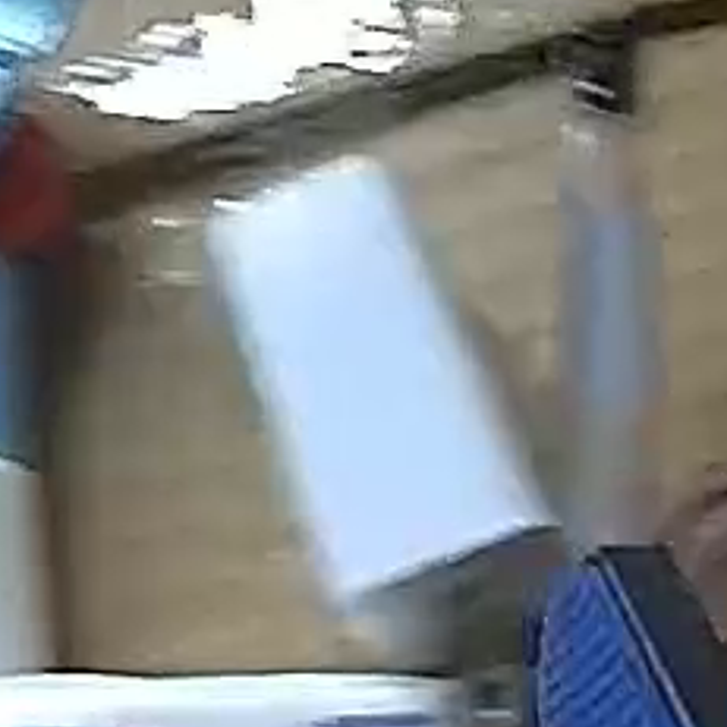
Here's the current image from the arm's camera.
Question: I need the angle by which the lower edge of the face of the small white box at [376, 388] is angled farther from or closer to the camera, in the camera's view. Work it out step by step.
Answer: Normal (right, down, forward): x=-0.24, y=-0.36, z=-0.90
Result: 21 degrees closer to the camera

